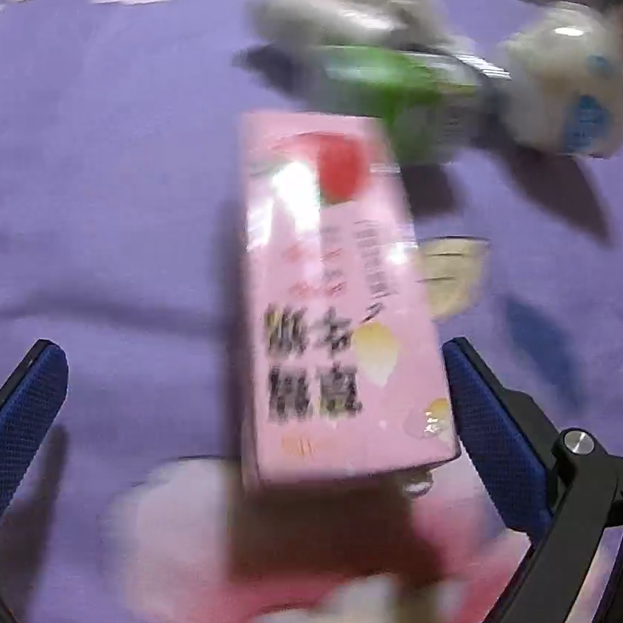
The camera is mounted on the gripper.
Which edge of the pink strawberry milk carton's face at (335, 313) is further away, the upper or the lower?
Upper
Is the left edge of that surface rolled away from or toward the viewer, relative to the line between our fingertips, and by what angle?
2 degrees toward
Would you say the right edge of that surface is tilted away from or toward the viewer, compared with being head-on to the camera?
Away
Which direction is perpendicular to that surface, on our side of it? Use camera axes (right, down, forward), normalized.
x=0.18, y=-0.47, z=-0.86
